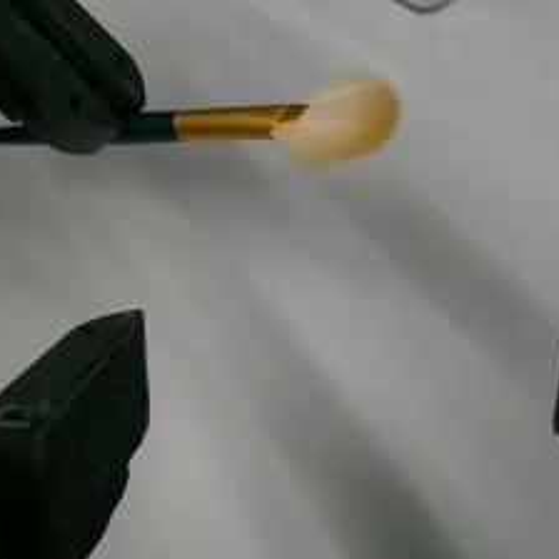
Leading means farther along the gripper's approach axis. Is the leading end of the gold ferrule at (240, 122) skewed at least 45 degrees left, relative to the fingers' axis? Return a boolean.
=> True
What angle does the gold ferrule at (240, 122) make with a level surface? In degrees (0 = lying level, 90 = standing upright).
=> 13 degrees
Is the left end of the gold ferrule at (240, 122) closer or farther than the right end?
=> Farther
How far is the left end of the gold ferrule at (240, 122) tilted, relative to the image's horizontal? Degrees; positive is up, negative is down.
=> -5
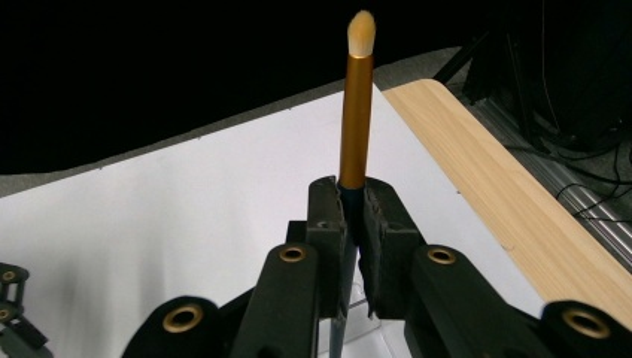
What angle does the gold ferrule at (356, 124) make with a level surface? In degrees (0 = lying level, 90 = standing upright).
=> 59 degrees
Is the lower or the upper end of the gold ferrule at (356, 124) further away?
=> The lower end
